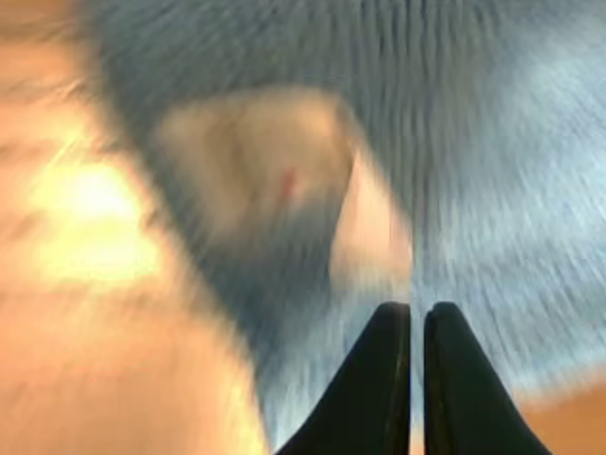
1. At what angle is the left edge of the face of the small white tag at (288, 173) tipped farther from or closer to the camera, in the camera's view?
3° closer
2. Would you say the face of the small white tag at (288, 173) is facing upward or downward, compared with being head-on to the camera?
Down
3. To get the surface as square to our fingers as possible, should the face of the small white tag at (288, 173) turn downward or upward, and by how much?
0°
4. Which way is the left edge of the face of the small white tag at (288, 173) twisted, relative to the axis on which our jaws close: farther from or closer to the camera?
Closer
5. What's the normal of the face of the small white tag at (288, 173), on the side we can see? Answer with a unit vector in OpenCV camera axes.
x=0.06, y=0.58, z=-0.81
